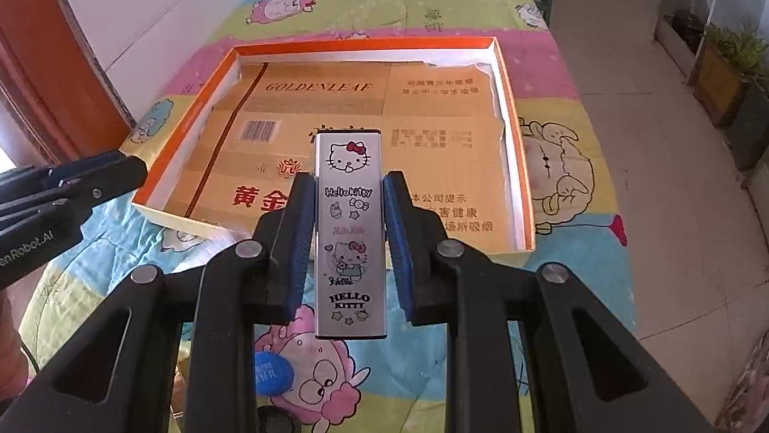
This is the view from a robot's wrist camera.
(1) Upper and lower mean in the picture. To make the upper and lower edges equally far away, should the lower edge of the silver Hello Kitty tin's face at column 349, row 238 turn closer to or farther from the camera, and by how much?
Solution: turn it farther from the camera by 5°
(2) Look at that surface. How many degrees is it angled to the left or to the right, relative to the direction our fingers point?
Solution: to the left by 2°
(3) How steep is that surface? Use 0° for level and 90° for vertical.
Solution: 23°
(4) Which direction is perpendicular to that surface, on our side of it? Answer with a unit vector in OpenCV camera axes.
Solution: [0.06, -0.14, -0.99]
